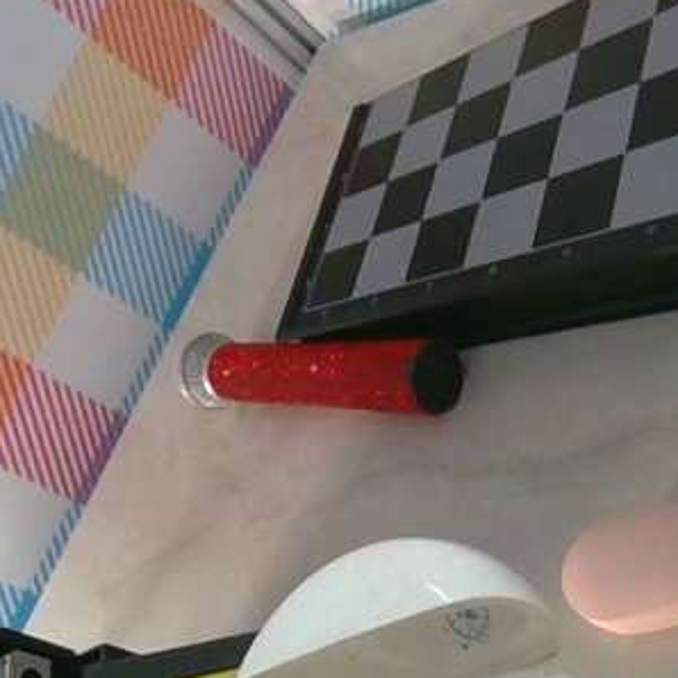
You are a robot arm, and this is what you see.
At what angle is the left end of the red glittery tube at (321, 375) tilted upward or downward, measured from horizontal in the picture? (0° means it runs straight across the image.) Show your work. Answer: Ends: left (183, 374); right (461, 376)
Result: 0 degrees.
